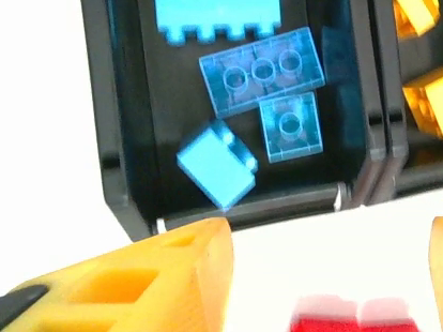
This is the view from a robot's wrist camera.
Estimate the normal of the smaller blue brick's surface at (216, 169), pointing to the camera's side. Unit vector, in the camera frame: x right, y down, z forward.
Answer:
[0.04, 0.17, -0.98]
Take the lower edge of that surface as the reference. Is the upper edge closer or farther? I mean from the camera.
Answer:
Closer
